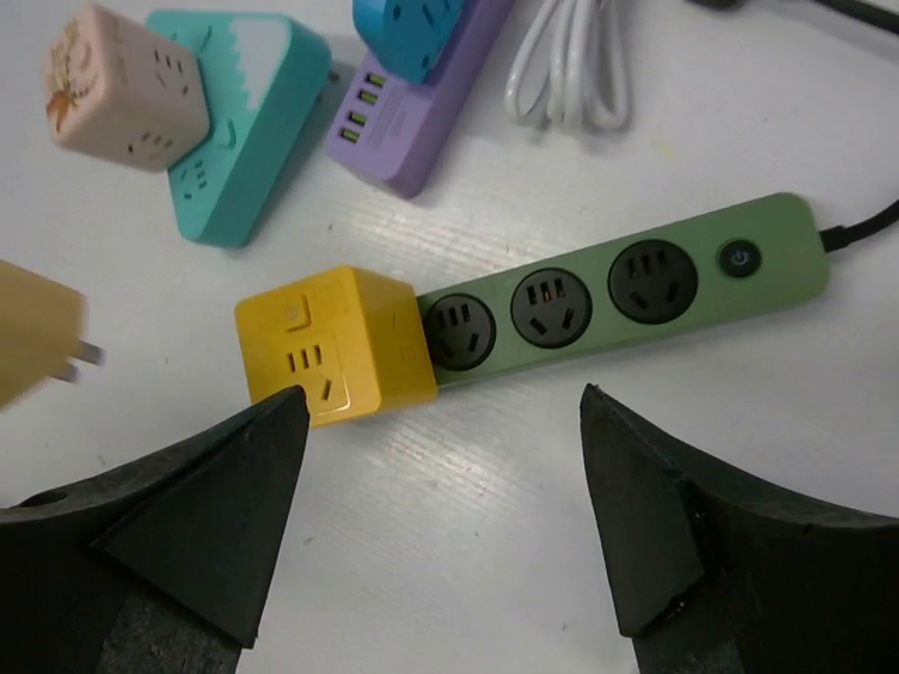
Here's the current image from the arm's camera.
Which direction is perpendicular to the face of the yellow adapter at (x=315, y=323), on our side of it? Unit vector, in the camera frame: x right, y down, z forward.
(-0.36, -0.05, -0.93)
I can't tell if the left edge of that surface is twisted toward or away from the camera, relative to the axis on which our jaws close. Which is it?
away from the camera
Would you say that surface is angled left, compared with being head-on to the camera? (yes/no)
yes
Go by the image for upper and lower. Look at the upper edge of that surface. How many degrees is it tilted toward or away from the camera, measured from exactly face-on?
away from the camera by 5°
